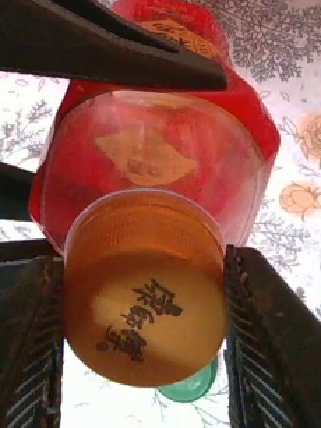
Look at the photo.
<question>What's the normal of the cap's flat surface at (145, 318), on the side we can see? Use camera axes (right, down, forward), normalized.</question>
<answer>(0.05, 0.40, -0.91)</answer>
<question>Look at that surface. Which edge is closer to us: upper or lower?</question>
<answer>upper</answer>
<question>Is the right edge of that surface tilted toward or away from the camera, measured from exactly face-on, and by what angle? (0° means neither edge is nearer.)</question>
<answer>away by 2°</answer>
